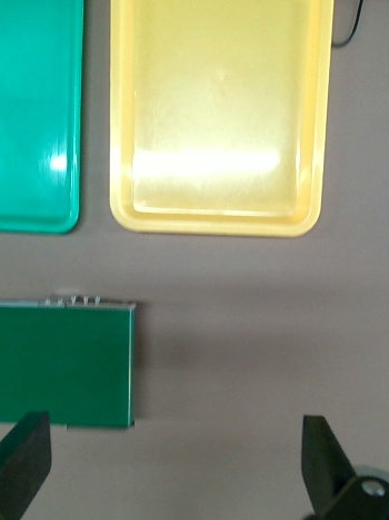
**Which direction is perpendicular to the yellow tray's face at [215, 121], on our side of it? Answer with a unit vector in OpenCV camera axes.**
x=-0.02, y=0.12, z=-0.99

